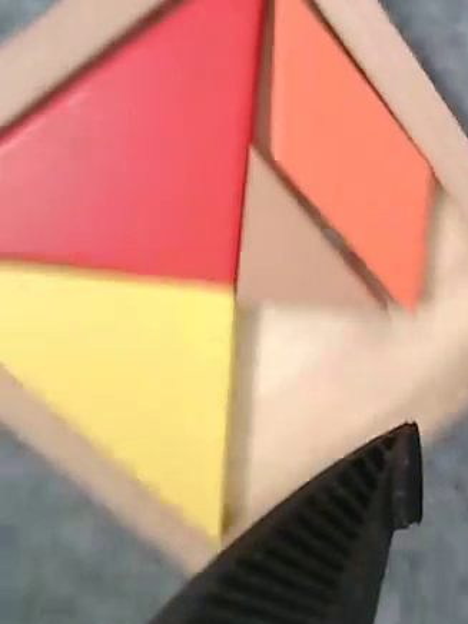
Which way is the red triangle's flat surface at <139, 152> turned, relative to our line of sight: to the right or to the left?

left

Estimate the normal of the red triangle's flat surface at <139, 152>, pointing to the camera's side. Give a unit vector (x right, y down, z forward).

x=-0.15, y=0.30, z=-0.94

